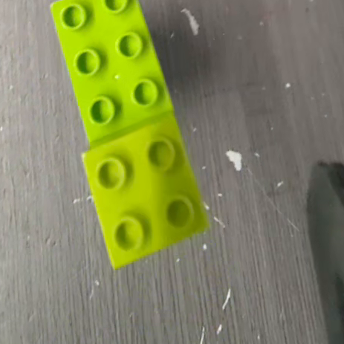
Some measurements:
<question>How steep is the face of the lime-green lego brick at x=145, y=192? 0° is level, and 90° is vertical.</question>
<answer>8 deg.</answer>
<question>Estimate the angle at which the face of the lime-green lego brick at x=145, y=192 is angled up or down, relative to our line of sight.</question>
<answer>Down by 5 deg.</answer>
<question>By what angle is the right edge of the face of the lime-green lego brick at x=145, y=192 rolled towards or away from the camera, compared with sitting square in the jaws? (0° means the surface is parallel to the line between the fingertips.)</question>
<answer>Towards the camera by 1 deg.</answer>
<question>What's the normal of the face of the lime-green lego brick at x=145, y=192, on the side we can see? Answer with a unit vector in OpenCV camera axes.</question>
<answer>(0.01, 0.06, -1.00)</answer>
